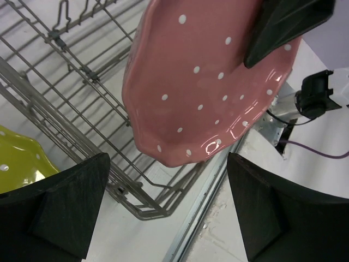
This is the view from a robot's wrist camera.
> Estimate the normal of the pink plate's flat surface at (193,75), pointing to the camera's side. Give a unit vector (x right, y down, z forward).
x=0.57, y=0.56, z=-0.60
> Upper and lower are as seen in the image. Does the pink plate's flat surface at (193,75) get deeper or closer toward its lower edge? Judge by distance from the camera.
deeper
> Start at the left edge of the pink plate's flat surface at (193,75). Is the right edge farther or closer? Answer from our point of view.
farther
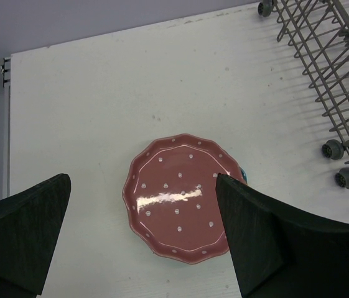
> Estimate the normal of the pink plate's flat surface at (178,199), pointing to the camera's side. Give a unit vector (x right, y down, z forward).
x=0.19, y=-0.33, z=-0.92
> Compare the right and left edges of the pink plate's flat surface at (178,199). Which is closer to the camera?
the left edge
